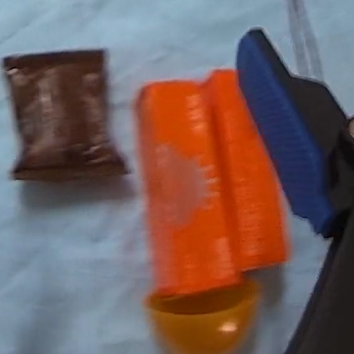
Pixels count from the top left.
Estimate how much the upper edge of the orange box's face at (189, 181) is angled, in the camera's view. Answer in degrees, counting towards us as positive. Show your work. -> Normal (right, down, forward): (0.30, -0.26, -0.92)
Result: -15
